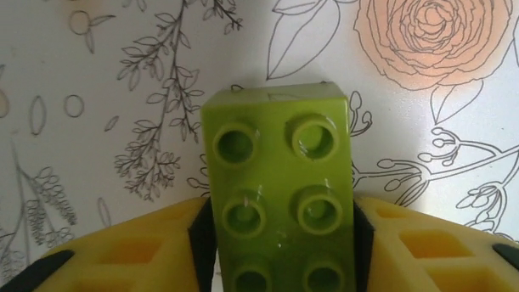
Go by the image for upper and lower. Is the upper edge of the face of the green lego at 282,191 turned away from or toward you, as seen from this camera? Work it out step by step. Normal (right, down, forward): x=-0.06, y=0.32, z=-0.94
Result: Toward
